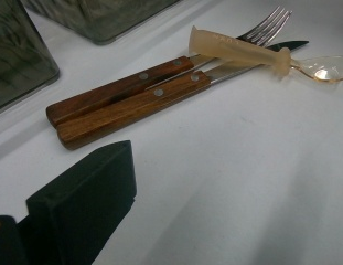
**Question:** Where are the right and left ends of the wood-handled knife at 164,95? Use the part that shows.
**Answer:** 254,58 and 59,139

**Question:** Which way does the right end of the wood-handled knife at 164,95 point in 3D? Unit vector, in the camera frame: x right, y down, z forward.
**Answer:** x=0.86, y=-0.44, z=0.27

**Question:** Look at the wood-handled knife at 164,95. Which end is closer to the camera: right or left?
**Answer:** left

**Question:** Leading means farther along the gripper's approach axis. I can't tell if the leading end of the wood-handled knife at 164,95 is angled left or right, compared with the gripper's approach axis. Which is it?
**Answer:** right

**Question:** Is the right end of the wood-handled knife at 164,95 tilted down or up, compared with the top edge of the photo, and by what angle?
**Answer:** up by 22 degrees

